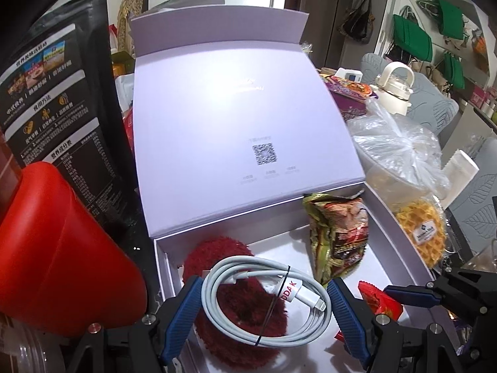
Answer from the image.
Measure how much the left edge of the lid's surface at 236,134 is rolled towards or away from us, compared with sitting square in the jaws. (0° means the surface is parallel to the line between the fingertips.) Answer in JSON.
{"direction": "towards", "degrees": 14}
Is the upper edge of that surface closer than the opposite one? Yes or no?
no
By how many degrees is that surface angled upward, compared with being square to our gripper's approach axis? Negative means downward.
21
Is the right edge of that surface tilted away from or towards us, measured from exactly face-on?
away
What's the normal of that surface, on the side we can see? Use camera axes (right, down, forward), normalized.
[0.19, -0.26, -0.95]
